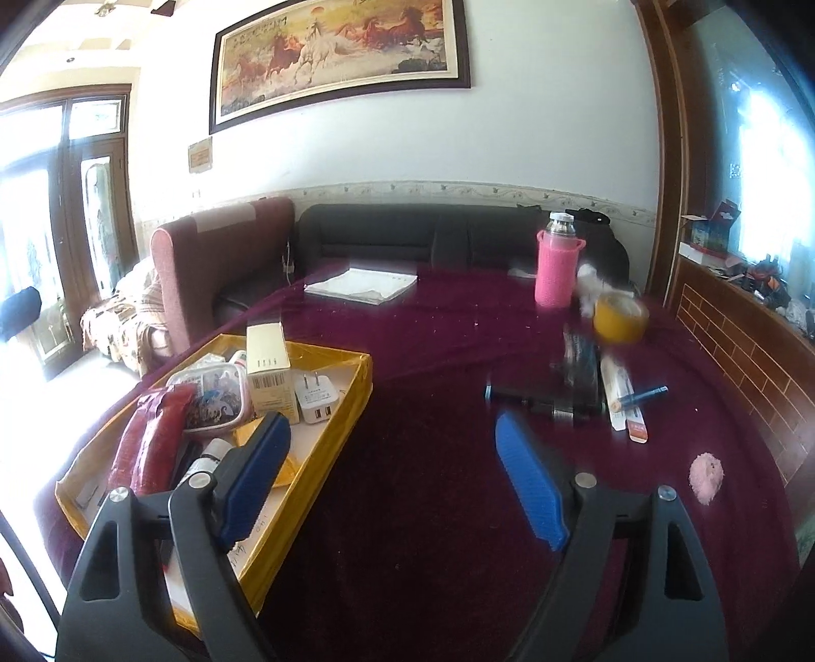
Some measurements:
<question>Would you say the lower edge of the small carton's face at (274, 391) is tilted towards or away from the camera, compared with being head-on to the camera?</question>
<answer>Away.</answer>
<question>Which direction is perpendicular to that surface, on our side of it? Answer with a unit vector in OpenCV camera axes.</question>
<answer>x=0.41, y=0.39, z=-0.82</answer>
